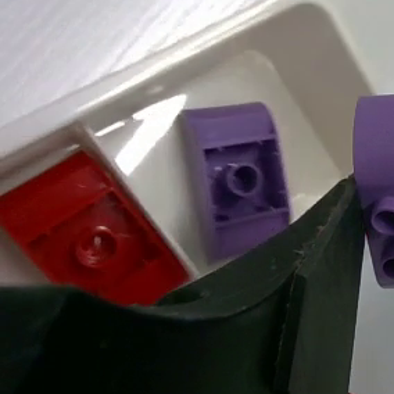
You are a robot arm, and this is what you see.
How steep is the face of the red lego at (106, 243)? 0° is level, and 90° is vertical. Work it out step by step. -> Normal (right, down, forward): x=0.14, y=0.05, z=-0.99
Up: x=0.19, y=0.02, z=-0.98
Result: 3°.
